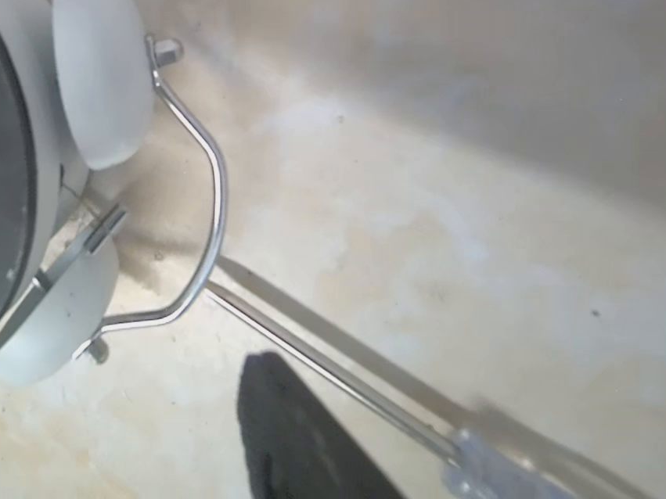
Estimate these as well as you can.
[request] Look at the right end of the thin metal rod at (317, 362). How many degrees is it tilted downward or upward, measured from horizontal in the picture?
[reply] Downward by 34°.
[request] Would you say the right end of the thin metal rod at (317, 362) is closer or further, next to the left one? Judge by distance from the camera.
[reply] Further.
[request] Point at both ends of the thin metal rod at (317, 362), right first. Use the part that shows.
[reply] (461, 459) and (205, 286)
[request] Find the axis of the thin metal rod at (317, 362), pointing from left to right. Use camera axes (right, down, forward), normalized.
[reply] [0.87, 0.46, 0.17]
